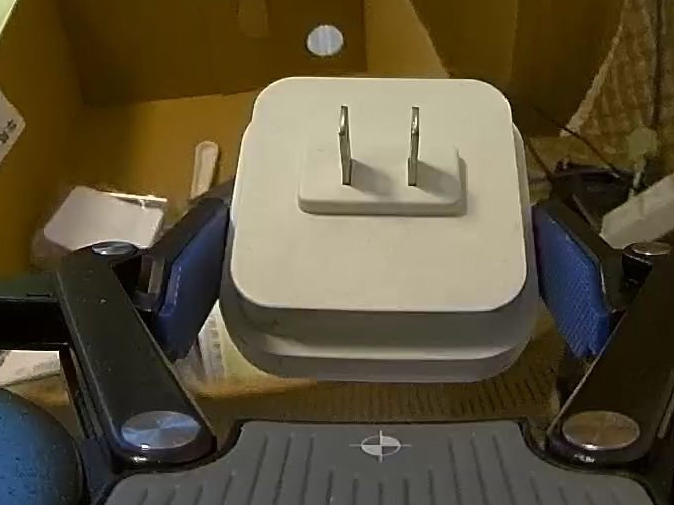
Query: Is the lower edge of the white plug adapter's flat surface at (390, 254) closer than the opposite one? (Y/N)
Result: Y
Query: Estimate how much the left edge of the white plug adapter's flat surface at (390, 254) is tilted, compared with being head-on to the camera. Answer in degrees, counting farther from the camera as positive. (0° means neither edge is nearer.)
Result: 2
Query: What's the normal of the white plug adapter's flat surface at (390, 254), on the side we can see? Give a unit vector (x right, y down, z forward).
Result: x=-0.08, y=-0.56, z=-0.83
